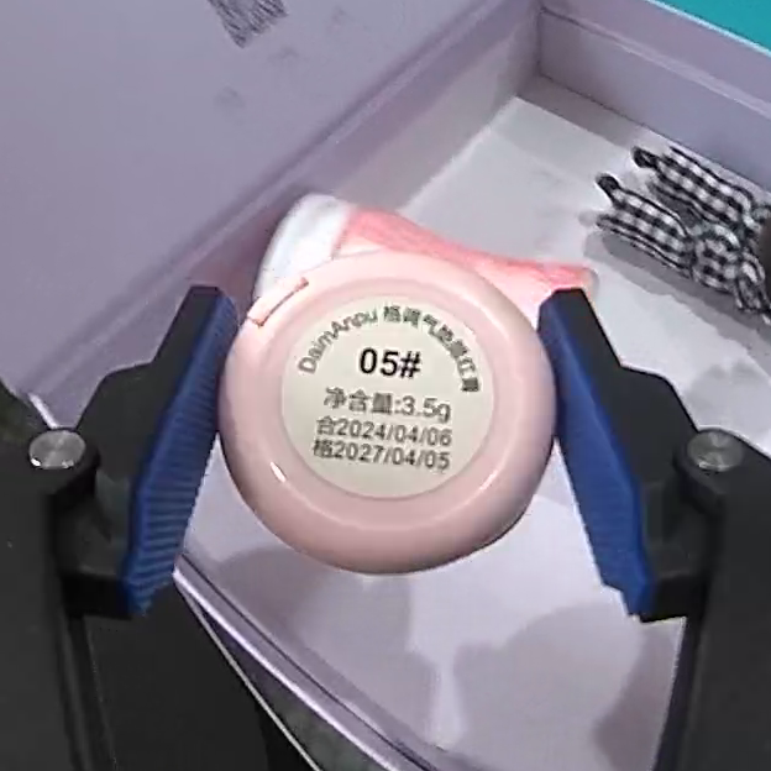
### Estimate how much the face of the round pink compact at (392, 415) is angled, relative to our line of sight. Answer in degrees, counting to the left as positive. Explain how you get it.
Normal (right, down, forward): [0.03, -0.18, -0.98]
Result: -2

